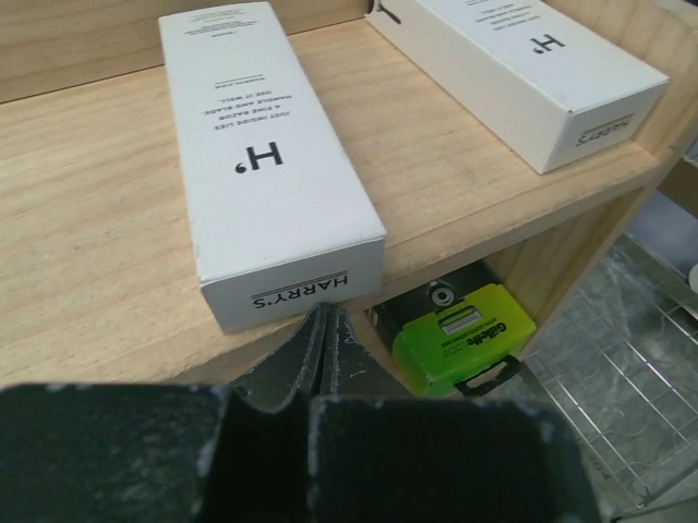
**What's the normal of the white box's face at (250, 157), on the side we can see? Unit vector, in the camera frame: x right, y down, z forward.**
(0.00, -0.58, -0.82)

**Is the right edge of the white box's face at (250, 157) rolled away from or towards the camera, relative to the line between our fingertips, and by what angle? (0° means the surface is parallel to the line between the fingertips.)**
0 deg

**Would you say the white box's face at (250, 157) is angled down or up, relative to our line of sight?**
up

